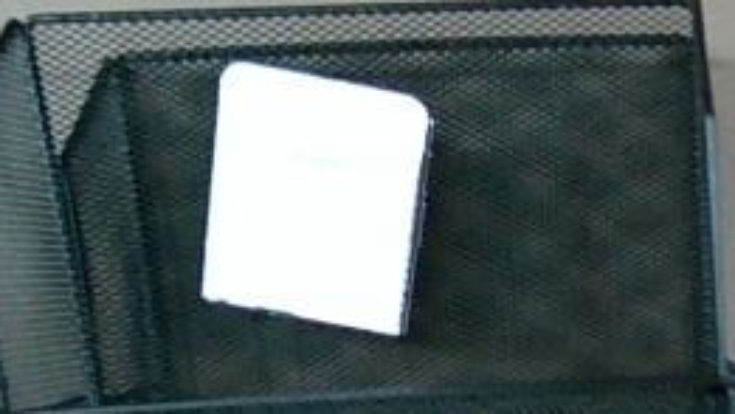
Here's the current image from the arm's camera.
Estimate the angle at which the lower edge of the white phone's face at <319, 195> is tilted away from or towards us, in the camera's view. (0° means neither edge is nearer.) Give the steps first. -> Normal (right, down, forward): (-0.19, 0.06, -0.98)
Result: 3 degrees away.
